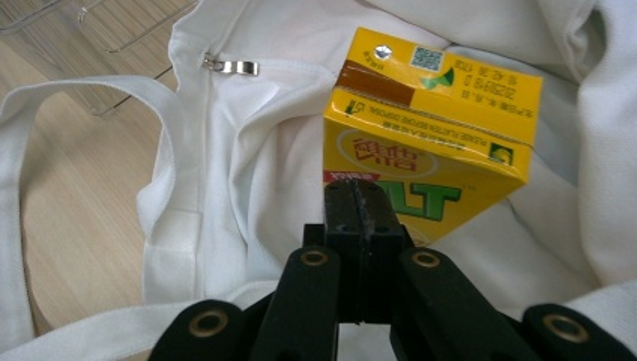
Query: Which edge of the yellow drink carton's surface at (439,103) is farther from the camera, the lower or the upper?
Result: the upper edge
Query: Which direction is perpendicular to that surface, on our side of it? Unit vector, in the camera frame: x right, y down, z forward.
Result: (-0.06, -0.34, -0.94)
